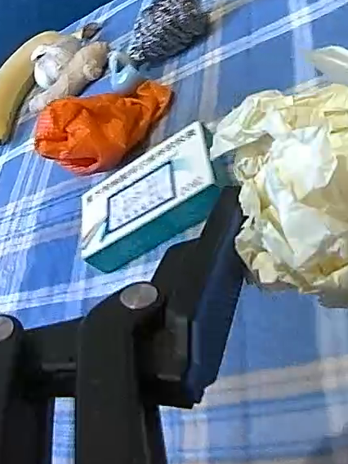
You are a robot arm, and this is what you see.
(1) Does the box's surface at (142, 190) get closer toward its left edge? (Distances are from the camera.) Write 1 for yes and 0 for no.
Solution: 0
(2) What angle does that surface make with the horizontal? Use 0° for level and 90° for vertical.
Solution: 1°
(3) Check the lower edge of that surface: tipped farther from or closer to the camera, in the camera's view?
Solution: Closer
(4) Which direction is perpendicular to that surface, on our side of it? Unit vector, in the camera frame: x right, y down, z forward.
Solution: (-0.61, -0.45, -0.65)
